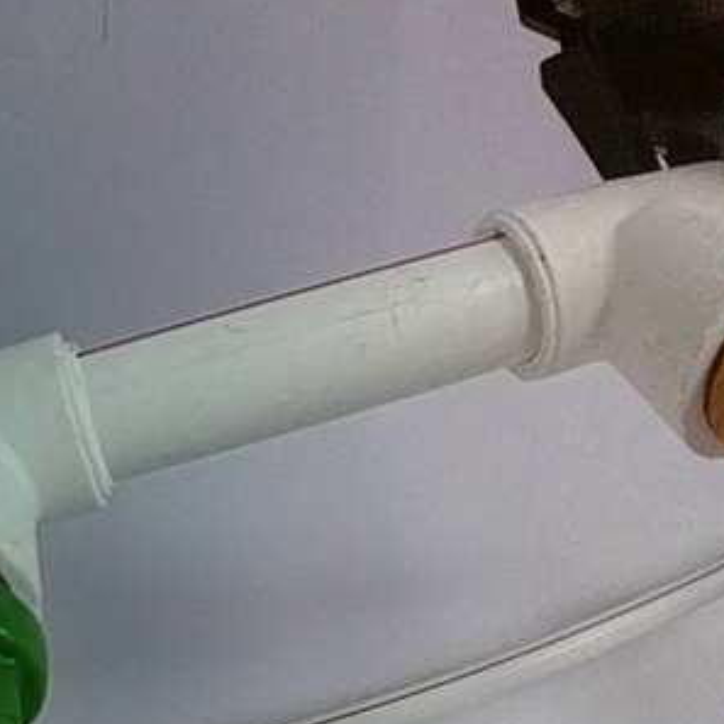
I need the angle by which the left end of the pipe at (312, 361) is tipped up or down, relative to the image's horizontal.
18 deg down
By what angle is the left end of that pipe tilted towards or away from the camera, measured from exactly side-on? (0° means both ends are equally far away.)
14 deg towards
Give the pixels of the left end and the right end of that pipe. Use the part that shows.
(96, 430) and (527, 291)
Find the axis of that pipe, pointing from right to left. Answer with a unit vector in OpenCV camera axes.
(-0.91, 0.29, -0.28)
